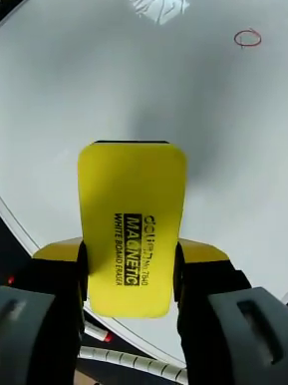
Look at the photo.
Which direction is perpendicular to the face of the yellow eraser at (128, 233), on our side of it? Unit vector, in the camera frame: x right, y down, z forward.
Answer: x=0.04, y=0.19, z=-0.98
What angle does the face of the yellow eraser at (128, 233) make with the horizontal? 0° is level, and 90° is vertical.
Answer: 8 degrees
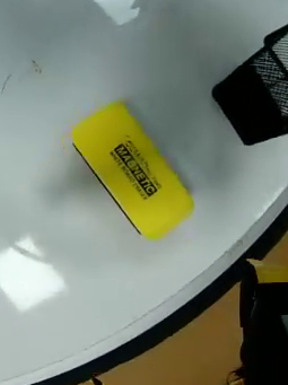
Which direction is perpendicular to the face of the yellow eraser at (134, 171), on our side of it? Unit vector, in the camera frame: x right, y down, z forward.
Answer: x=0.20, y=0.01, z=-0.98
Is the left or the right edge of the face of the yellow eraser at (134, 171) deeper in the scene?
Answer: right
